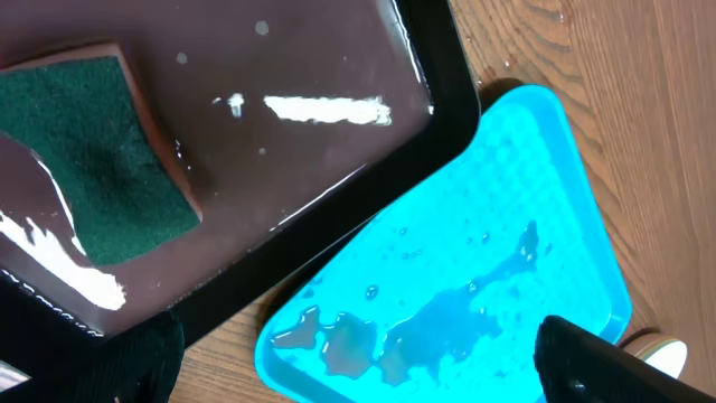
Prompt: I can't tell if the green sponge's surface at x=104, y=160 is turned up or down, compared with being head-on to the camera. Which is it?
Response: Down

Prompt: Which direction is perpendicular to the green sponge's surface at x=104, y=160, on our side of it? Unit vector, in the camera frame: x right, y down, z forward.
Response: (0.41, 0.33, -0.85)

